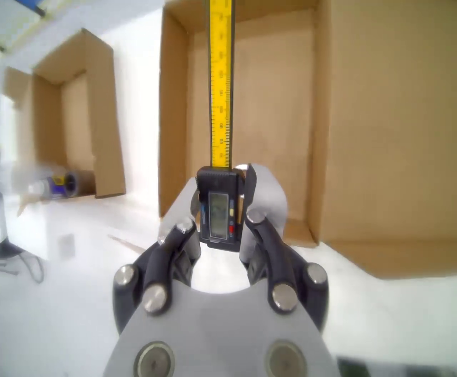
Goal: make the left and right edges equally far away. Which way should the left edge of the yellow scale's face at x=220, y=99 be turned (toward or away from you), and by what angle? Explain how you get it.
Normal (right, down, forward): [-0.06, 0.39, -0.92]
Result: Turn it 6 degrees toward me

